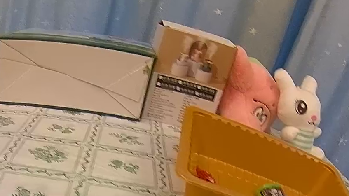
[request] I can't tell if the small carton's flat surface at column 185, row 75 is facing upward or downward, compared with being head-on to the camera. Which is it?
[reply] downward
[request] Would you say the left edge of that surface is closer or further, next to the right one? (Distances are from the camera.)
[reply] closer
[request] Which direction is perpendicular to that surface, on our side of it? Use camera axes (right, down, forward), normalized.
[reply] (0.11, 0.28, -0.95)
